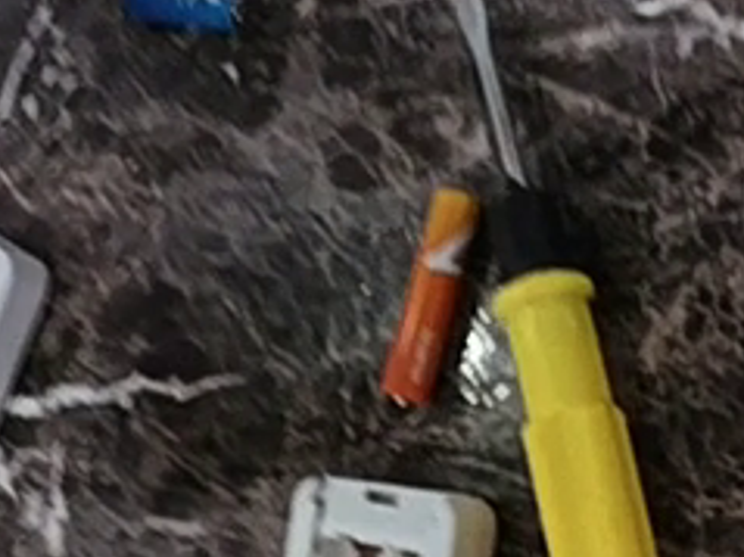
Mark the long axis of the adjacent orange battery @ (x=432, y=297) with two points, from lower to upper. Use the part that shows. (x=407, y=404) and (x=458, y=190)
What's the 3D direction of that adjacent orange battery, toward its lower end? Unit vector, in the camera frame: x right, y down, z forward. [-0.24, 0.97, -0.09]
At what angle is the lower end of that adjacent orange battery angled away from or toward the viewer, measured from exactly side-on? 5 degrees toward
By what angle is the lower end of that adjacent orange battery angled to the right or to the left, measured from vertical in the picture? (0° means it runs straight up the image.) 14 degrees left
